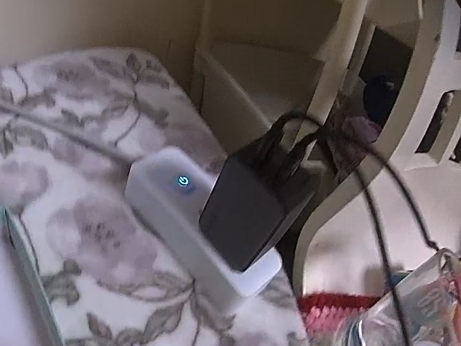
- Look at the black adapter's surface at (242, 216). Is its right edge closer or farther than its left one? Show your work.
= Normal (right, down, forward): (-0.57, 0.40, -0.72)
Result: closer
